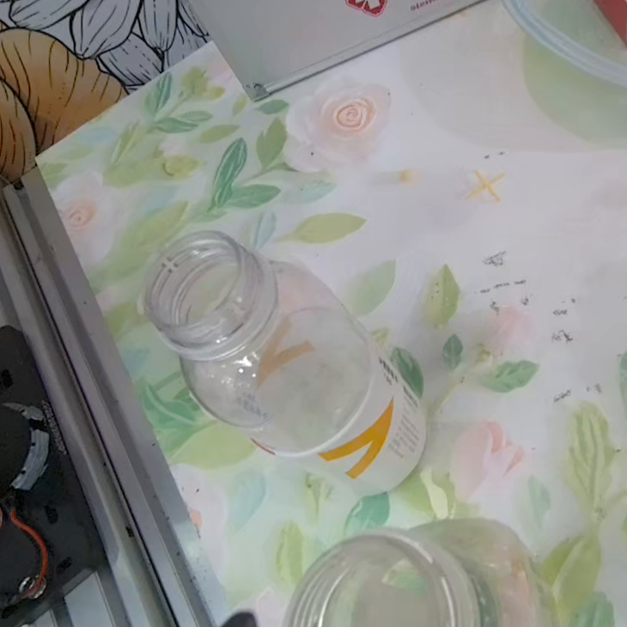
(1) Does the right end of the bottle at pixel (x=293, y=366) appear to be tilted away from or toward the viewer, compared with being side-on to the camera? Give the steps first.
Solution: Ends: right (x=410, y=472); left (x=165, y=250)
Axis, left to right (right, down, forward): [0.54, 0.56, 0.62]
Result: Away from the viewer.
